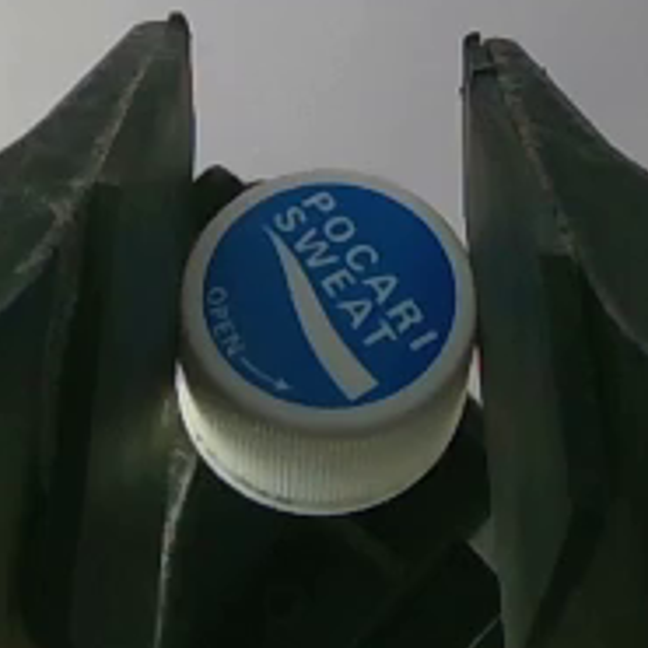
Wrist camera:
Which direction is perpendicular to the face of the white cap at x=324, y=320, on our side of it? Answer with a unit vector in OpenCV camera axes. (0.01, -0.45, -0.89)
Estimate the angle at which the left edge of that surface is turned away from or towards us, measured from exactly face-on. 0°.
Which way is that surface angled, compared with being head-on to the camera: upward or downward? Upward.
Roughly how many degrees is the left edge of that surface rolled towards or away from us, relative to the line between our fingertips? Towards us by 1°.
